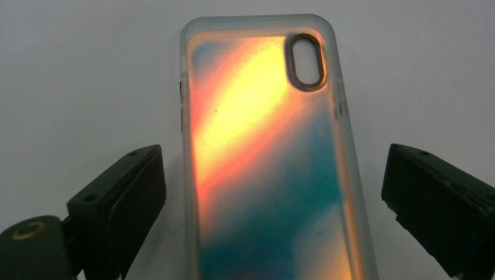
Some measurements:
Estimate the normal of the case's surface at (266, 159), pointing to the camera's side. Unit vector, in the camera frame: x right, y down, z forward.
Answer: x=0.08, y=-0.23, z=-0.97
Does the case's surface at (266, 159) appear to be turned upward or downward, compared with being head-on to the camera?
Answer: up
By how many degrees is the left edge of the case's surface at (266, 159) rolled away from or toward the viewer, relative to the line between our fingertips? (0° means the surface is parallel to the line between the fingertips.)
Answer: toward by 5°
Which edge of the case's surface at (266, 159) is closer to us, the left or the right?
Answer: left
